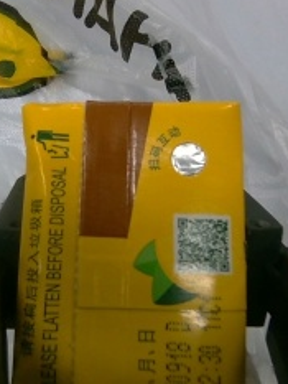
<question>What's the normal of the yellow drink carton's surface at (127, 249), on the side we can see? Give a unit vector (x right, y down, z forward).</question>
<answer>(0.07, -0.12, -0.99)</answer>
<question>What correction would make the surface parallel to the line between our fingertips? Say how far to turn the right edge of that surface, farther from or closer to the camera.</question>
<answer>turn it 3° farther from the camera</answer>
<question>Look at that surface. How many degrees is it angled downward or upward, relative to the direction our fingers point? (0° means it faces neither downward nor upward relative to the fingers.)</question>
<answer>26° upward</answer>
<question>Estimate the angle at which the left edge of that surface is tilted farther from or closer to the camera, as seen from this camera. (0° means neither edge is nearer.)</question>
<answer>2° closer to the camera</answer>
